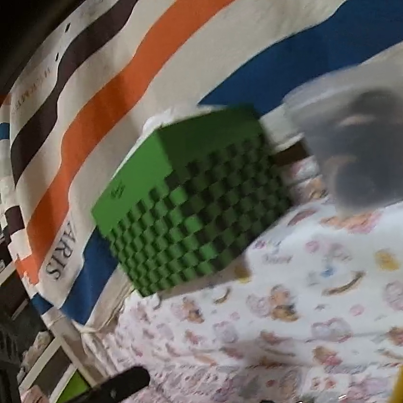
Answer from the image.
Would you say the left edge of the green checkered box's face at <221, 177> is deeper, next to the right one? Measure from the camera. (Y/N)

N

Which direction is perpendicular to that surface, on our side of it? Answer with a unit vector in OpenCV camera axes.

(0.59, -0.31, -0.75)

